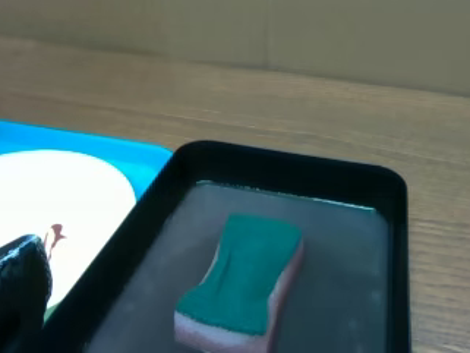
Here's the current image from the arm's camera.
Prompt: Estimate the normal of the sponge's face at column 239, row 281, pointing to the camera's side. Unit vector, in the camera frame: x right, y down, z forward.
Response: (-0.04, -0.80, -0.60)

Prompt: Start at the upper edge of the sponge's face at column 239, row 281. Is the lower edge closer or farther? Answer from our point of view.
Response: Closer.

